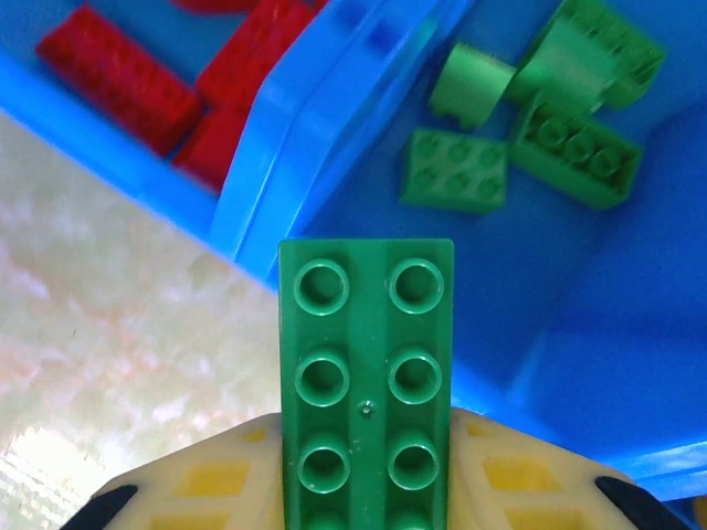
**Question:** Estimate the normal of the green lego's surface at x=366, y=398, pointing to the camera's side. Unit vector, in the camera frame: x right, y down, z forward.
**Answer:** [0.06, 0.06, -1.00]

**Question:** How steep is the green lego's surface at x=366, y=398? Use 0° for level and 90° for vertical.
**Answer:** 11°

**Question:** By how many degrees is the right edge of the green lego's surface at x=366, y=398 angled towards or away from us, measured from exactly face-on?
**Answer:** away by 5°

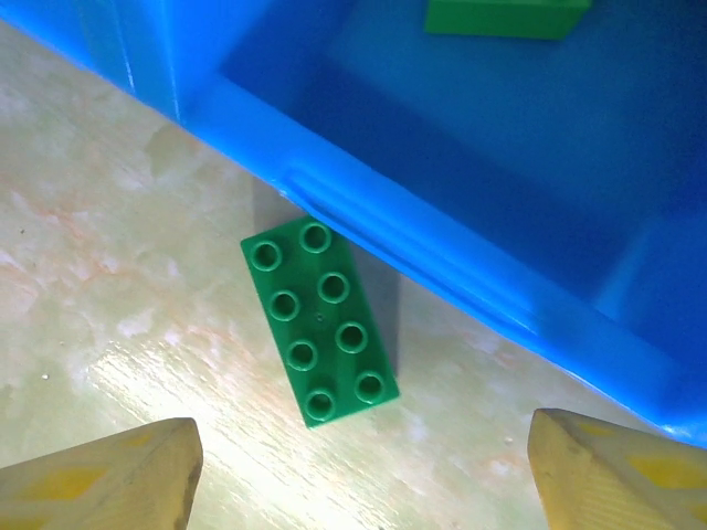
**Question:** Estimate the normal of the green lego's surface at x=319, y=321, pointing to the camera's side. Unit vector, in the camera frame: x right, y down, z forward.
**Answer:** [-0.04, -0.01, -1.00]

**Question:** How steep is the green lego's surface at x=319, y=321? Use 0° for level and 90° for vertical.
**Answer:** 2°

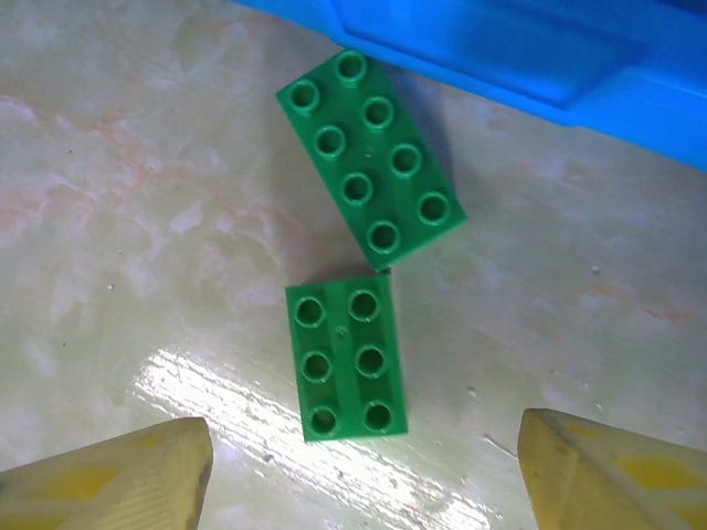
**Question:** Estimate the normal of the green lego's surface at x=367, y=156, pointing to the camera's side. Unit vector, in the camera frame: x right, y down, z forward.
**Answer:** [-0.15, 0.00, -0.99]

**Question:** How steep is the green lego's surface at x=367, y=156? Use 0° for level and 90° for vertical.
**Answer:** 1°

